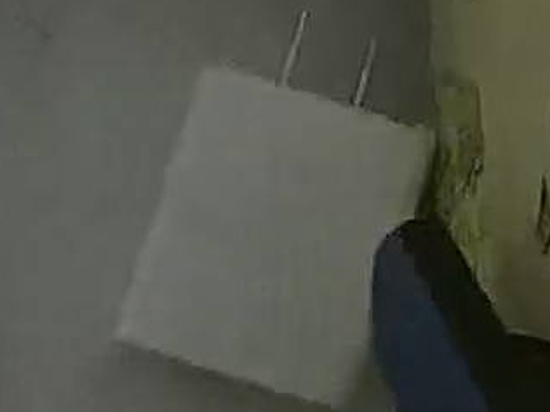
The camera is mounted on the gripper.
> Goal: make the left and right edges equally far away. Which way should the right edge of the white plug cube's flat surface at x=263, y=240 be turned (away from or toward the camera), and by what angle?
0 deg
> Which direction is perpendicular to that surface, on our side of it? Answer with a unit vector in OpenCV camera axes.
(0.01, -0.02, -1.00)
